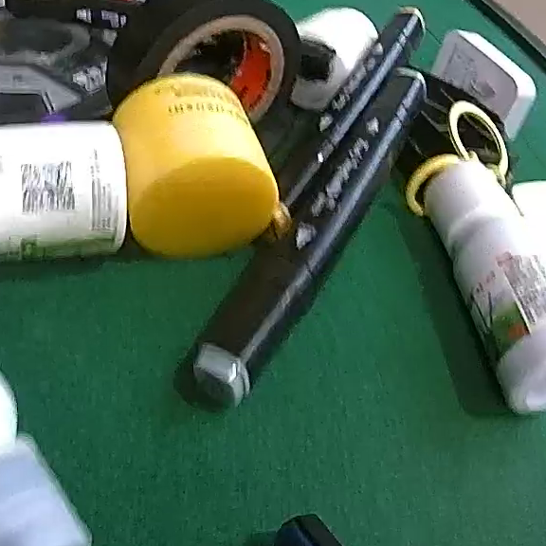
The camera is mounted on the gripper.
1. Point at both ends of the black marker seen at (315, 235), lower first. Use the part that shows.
(202, 393) and (415, 70)
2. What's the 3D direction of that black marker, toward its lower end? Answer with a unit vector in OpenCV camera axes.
[-0.47, 0.64, -0.61]
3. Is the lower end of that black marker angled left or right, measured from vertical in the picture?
left
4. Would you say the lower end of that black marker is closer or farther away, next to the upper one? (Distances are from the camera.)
closer
